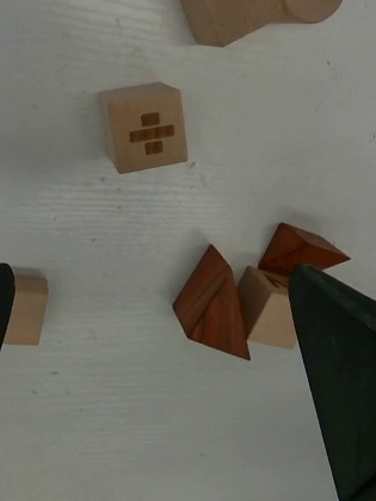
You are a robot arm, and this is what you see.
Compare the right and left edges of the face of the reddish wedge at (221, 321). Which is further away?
the right edge
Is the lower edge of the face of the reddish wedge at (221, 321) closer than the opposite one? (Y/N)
N
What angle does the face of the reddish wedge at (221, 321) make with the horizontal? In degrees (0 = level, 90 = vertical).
2 degrees
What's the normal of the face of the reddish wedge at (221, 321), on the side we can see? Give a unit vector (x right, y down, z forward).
x=0.28, y=0.40, z=-0.87
